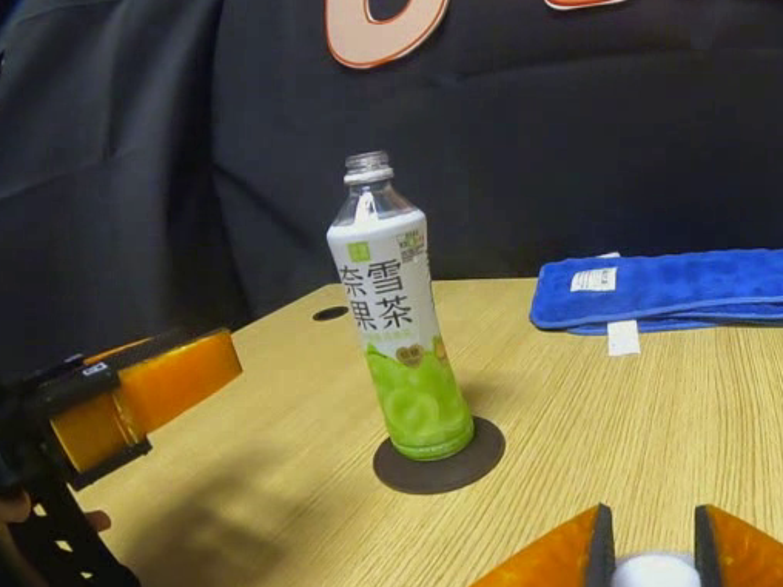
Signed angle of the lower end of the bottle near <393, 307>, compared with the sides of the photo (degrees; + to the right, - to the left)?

15

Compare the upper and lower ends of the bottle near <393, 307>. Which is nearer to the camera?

Upper

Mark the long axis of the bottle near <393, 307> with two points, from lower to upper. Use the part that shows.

<443, 458> and <364, 153>

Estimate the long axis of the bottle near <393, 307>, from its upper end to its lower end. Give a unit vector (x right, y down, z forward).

(0.21, 0.92, 0.32)

